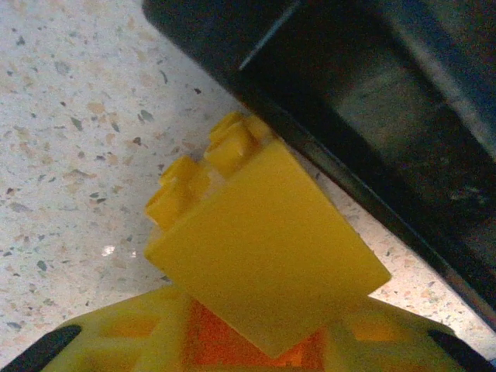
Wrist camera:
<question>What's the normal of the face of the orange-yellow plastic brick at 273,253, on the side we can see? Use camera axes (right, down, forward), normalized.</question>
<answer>x=0.06, y=0.35, z=-0.94</answer>
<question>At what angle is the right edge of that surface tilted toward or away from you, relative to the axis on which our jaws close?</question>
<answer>5 deg away</answer>
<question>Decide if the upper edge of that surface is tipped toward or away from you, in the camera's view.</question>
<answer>toward</answer>
